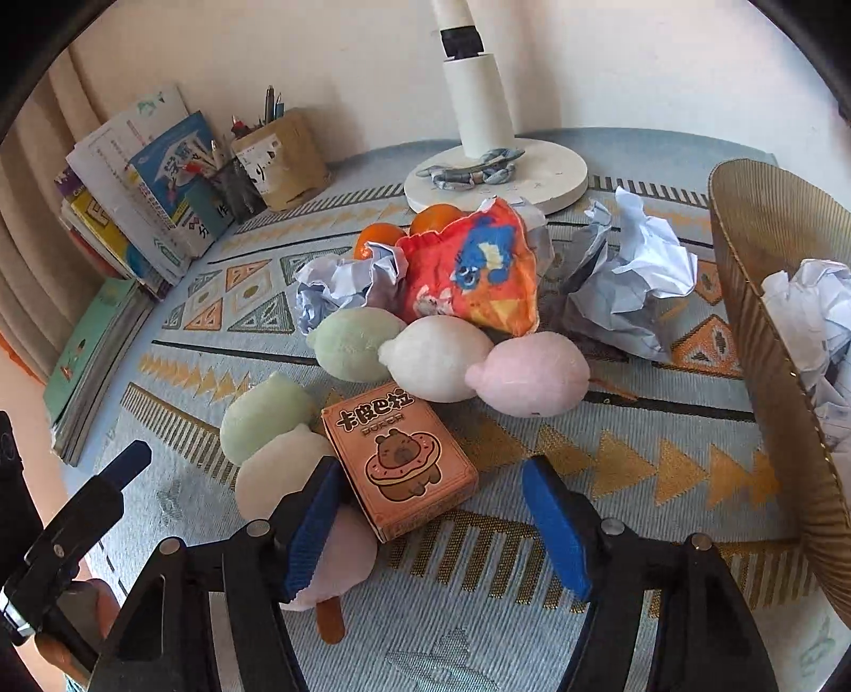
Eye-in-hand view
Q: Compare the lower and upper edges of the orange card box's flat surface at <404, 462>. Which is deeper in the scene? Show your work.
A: Normal (right, down, forward): (-0.03, -0.68, -0.73)
Result: Upper.
